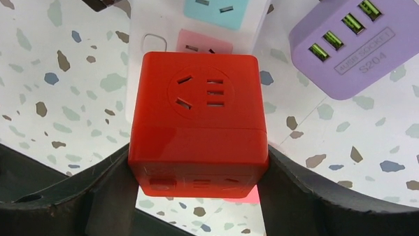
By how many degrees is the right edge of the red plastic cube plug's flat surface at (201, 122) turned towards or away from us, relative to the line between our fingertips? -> 1 deg away
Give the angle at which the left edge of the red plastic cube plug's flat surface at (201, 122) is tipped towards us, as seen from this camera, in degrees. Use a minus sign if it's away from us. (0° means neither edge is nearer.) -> 2
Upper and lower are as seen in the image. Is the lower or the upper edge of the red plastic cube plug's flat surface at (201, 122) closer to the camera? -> lower
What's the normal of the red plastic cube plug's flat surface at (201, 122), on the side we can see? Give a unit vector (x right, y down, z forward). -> (0.05, -0.46, -0.89)
